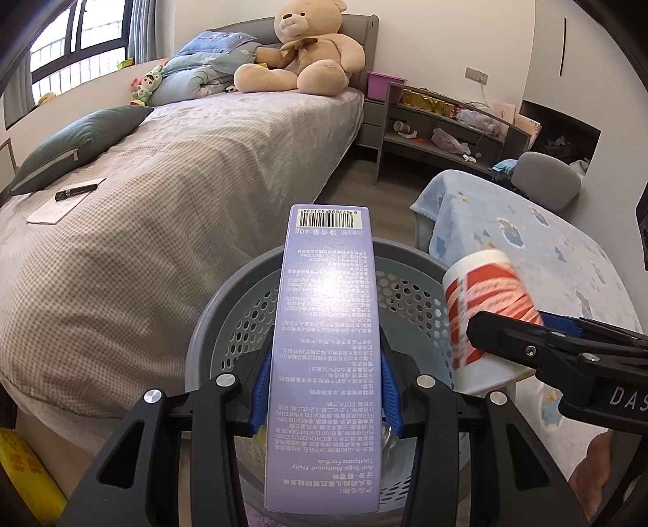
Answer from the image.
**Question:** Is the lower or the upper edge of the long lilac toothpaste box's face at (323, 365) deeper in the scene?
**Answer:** Upper

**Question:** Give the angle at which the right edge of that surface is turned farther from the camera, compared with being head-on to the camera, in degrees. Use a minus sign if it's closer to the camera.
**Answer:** 0

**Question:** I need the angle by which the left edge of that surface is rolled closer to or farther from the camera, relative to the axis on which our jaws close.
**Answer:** 0 degrees

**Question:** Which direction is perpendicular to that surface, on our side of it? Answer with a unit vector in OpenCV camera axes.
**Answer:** (0.01, -0.56, -0.83)

